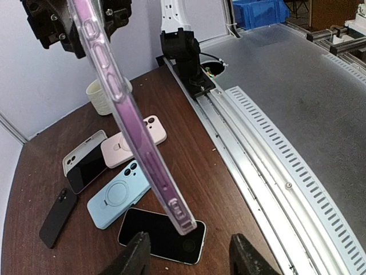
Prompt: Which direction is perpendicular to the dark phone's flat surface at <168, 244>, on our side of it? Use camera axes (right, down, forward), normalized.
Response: x=-0.25, y=-0.59, z=-0.76

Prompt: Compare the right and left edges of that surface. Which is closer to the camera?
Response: Right

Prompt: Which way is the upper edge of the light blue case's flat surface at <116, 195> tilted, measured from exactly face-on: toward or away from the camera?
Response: Away

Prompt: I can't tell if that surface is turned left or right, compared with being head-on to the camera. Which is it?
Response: Left

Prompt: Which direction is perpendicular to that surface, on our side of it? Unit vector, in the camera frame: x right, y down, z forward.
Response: x=-0.27, y=-0.61, z=-0.75

